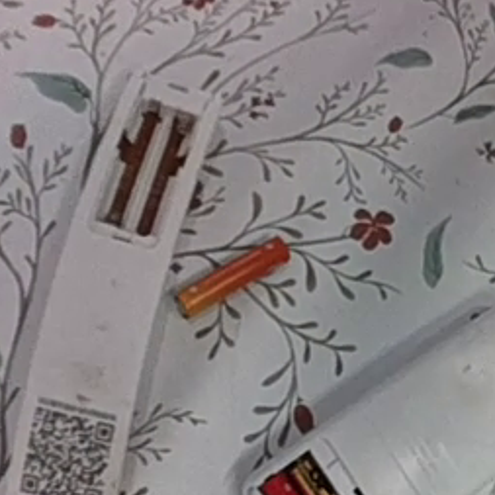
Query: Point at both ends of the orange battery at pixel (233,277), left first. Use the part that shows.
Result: (178,309) and (288,246)
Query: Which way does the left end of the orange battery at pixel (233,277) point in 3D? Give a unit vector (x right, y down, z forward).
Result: x=-0.84, y=0.44, z=-0.31
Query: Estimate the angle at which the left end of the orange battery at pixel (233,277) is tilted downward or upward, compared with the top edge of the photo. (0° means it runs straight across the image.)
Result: down by 30 deg
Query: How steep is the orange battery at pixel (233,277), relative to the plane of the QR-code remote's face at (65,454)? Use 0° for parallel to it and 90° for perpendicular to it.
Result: 0 deg
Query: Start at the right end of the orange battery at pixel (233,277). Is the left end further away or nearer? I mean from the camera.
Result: nearer
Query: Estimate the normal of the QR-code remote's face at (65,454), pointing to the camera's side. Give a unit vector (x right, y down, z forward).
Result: x=0.20, y=-0.29, z=-0.94
